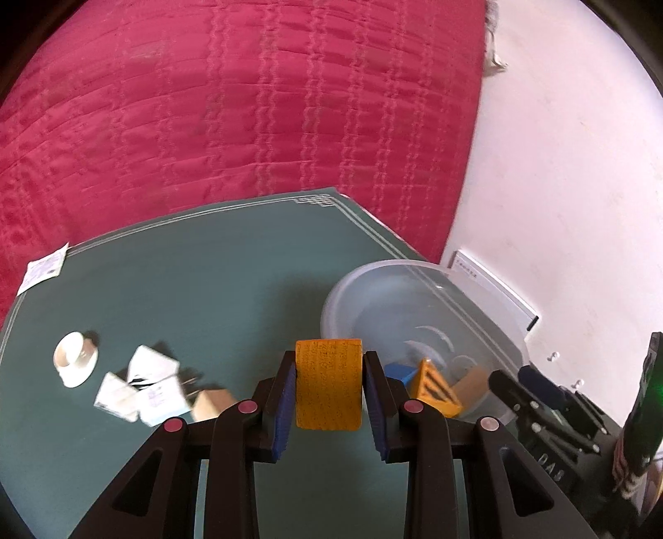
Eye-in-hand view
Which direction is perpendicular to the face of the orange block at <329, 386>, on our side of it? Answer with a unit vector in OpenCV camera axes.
[-0.11, -0.12, -0.99]
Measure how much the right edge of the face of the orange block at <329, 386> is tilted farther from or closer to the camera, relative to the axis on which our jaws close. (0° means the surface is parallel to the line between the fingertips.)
Closer to the camera by 6 degrees.
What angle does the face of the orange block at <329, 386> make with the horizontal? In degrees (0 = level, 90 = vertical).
48 degrees.
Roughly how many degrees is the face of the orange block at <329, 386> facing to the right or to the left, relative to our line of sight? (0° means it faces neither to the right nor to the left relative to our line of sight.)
To the left by 7 degrees.
